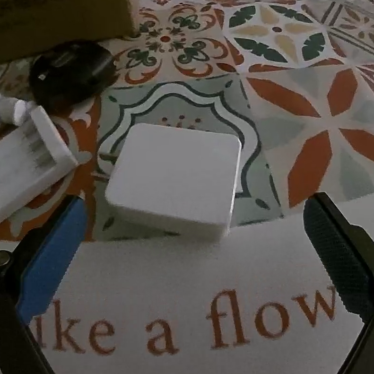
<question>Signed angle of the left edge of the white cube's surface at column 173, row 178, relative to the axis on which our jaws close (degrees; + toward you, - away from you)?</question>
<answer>-3</answer>
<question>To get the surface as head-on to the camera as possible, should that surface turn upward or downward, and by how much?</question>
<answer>Turn it 27° downward</answer>
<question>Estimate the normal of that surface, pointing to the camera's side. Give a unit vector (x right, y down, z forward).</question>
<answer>(-0.07, -0.42, -0.91)</answer>
